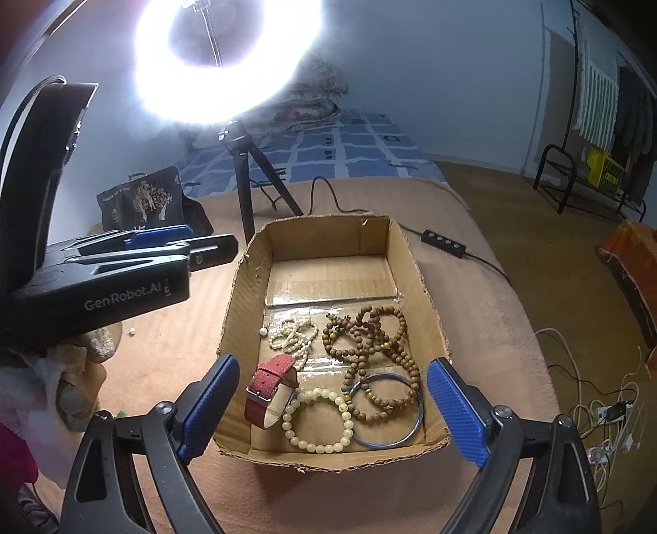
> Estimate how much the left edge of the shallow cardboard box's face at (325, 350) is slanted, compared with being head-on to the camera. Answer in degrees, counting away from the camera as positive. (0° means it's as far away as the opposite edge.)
6
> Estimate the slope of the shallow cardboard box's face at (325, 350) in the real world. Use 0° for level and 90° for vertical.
1 deg
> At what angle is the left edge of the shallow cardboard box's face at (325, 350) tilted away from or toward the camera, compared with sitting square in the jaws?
4 deg away
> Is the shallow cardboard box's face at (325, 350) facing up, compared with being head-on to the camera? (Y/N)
Y
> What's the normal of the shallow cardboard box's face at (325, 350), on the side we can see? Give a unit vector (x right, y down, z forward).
[-0.08, -0.72, -0.69]
